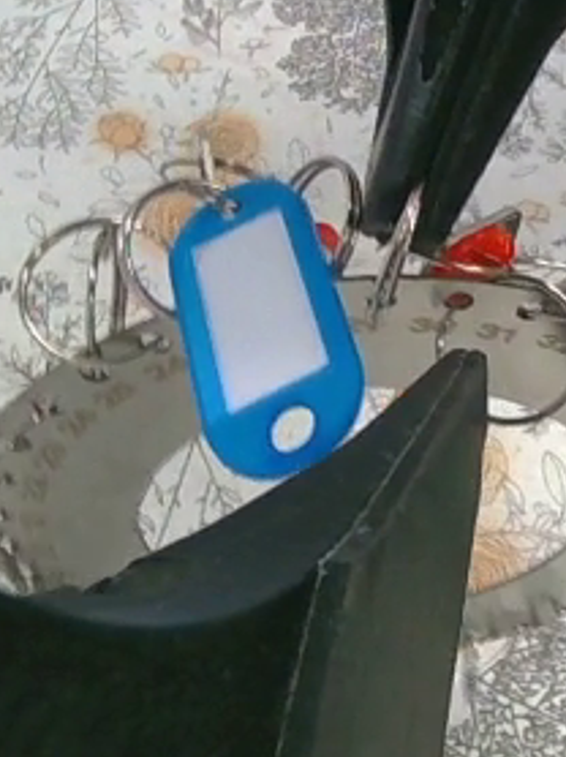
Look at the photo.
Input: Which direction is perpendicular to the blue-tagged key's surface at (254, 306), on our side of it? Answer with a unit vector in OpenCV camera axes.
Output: x=-0.41, y=-0.47, z=-0.78
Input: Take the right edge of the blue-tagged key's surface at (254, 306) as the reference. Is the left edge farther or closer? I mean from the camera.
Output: farther
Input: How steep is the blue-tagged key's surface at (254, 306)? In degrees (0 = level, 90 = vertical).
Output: 23°
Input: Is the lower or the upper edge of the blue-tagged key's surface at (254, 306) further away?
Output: the upper edge
